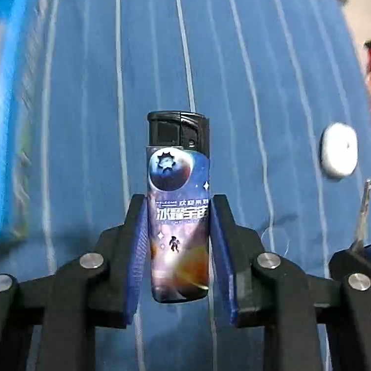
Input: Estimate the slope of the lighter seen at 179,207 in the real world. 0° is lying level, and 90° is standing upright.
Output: 13°
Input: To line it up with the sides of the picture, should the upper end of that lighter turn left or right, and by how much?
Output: Turn it 2° left
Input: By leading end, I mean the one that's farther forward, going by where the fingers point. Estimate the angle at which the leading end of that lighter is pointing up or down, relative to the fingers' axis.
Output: 70° up
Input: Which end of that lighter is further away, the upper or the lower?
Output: The lower end
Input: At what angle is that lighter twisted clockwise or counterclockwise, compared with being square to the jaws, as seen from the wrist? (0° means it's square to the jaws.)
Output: 2° clockwise
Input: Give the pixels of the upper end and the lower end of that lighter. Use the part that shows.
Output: 183,111 and 175,303
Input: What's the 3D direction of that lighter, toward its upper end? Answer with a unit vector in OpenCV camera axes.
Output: [0.04, -0.99, -0.12]
